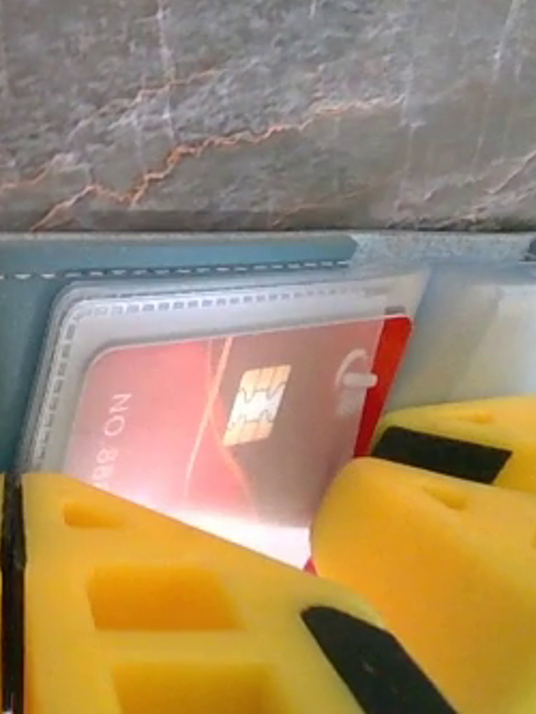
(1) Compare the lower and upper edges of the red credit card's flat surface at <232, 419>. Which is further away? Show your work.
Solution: Normal (right, down, forward): (0.66, 0.44, -0.61)
Result: the lower edge
